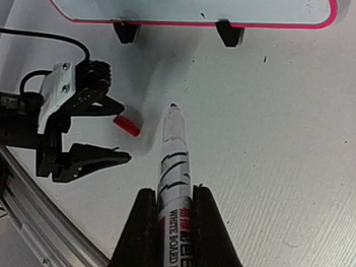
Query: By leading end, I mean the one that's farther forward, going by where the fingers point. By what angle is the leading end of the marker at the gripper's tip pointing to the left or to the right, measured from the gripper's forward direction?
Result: 1 degree to the left
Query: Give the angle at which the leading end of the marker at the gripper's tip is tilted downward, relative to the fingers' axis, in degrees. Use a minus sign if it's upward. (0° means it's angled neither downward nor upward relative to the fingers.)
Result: 14
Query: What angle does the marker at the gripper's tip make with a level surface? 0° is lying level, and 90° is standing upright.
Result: 41 degrees
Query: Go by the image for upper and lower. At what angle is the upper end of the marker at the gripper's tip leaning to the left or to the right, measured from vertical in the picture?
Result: 1 degree to the left
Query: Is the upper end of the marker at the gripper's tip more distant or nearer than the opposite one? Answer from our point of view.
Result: more distant
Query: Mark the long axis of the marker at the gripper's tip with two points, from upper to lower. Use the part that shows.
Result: [173, 105] and [177, 266]
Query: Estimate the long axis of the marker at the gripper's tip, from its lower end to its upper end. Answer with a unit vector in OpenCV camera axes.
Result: [-0.02, -0.51, 0.86]
